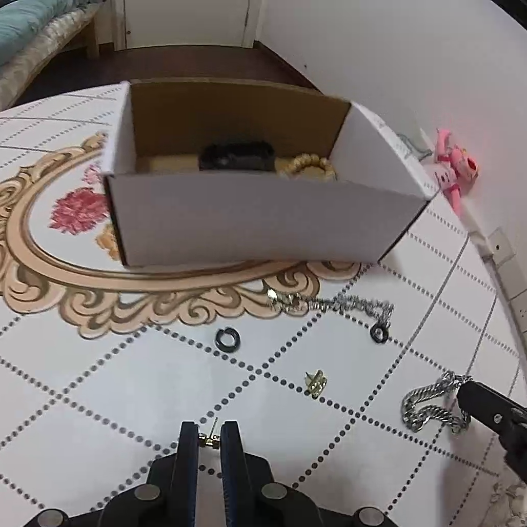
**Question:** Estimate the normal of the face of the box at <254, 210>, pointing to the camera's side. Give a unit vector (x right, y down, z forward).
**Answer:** x=0.19, y=0.82, z=-0.54

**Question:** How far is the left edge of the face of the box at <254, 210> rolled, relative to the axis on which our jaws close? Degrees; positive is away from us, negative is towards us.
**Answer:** -7

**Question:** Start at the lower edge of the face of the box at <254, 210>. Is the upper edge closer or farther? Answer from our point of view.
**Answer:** Closer.

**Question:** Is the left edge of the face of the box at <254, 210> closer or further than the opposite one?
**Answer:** Closer.

